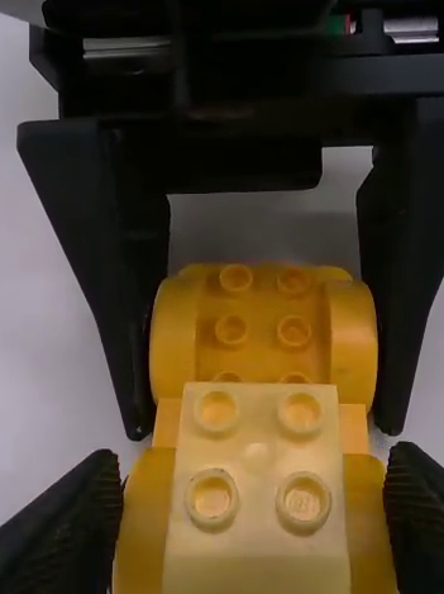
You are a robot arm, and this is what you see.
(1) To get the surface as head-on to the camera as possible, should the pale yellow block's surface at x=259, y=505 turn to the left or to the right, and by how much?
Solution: Turn it 1 degree right
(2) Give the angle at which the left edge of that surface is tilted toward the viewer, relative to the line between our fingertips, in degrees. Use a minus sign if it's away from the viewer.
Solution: -1
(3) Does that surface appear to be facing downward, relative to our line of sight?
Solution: Nope
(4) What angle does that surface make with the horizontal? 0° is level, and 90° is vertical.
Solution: 2 degrees
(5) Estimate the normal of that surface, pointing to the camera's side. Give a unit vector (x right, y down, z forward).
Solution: (-0.08, -0.52, -0.85)
